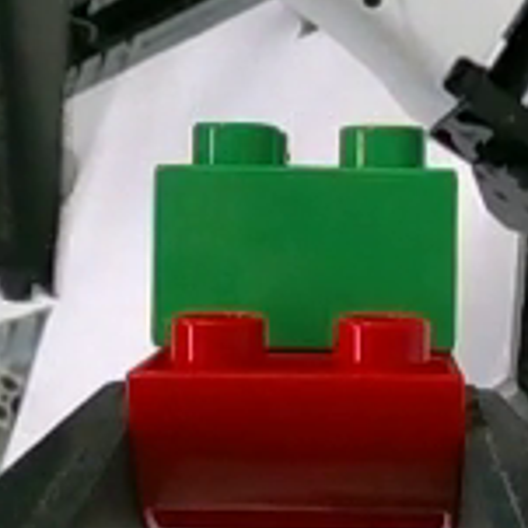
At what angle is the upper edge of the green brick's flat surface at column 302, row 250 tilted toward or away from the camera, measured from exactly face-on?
Toward the camera by 3 deg.

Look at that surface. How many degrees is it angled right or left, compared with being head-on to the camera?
Left by 2 deg.

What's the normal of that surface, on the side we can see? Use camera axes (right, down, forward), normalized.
x=-0.06, y=0.07, z=-1.00

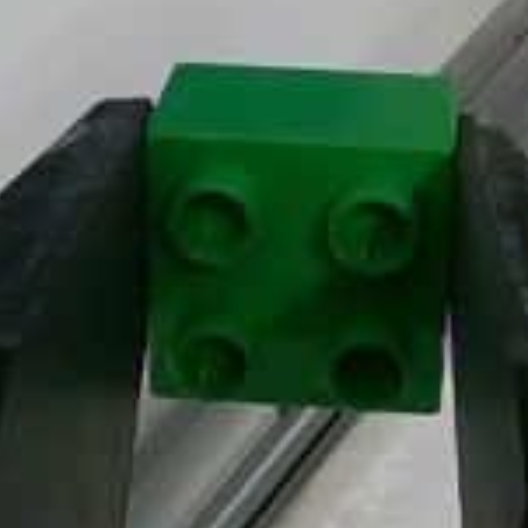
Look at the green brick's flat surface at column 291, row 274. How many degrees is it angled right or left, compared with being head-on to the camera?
Left by 5 deg.

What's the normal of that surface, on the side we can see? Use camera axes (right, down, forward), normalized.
x=-0.09, y=0.50, z=-0.86

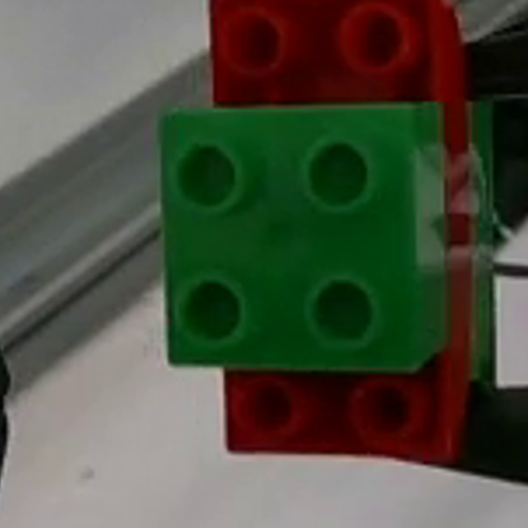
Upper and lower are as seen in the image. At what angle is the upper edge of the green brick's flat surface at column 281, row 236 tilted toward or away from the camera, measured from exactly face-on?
Toward the camera by 6 deg.

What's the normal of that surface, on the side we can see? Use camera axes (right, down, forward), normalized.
x=-0.31, y=0.12, z=-0.94

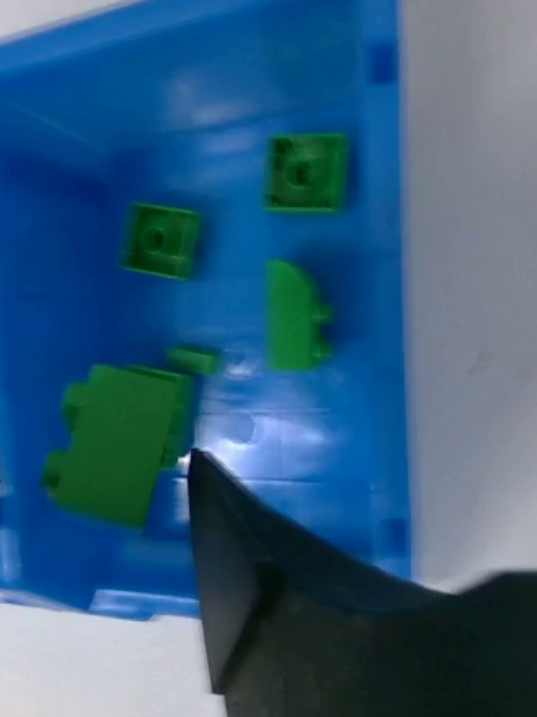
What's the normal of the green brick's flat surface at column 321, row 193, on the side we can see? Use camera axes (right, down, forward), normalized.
x=-0.29, y=0.10, z=-0.95

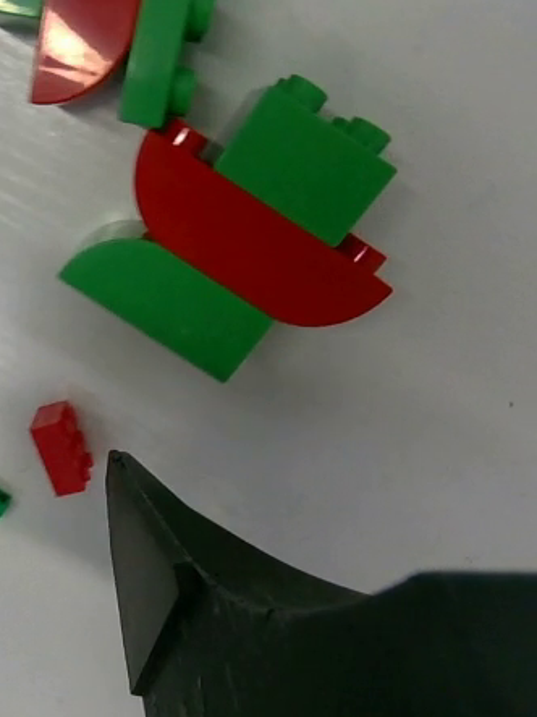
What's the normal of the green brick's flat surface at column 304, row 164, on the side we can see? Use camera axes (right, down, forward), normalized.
x=0.14, y=0.34, z=-0.93

